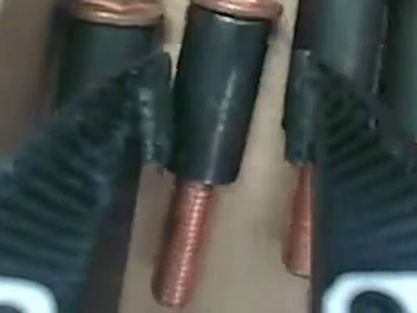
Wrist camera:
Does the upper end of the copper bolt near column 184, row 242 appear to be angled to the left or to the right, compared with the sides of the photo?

Right

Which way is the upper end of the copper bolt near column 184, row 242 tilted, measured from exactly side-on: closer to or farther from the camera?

Closer

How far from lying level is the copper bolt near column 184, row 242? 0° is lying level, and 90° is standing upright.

3°

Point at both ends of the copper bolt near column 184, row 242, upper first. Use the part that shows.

column 199, row 182 and column 167, row 306

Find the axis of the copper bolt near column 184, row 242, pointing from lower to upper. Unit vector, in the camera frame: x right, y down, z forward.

x=0.24, y=-0.89, z=-0.38

